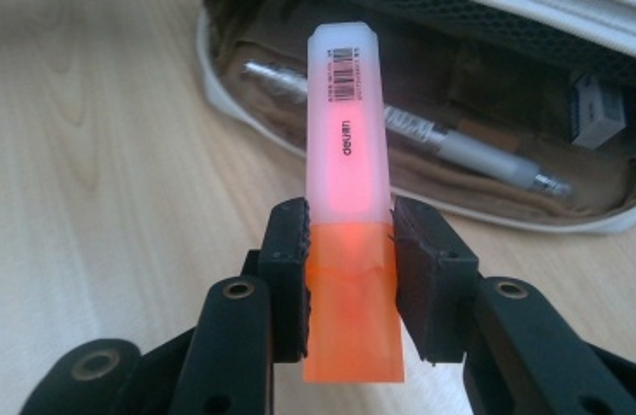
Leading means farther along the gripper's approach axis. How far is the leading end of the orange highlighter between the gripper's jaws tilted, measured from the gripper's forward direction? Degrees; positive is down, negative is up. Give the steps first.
Ends: upper <342, 23>; lower <355, 381>
Axis, lower to upper (right, down, forward): (0.00, -0.89, 0.45)
Fingers: (-0.01, -0.31, 0.95)
Result: -45
